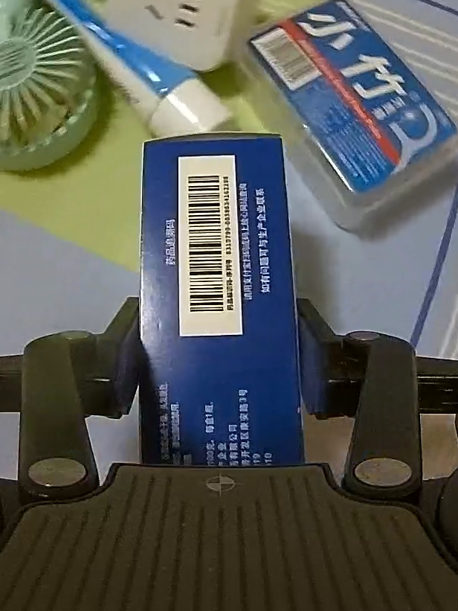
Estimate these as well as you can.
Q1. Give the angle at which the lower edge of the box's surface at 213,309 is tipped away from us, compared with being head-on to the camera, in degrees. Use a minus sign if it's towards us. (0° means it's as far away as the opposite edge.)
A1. -11

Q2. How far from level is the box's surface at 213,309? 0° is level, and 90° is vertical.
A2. 2 degrees.

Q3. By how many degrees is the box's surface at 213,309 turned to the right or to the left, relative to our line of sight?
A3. 3 degrees left.

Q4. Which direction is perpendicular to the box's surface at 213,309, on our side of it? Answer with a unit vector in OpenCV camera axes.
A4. (-0.03, -0.20, -0.98)

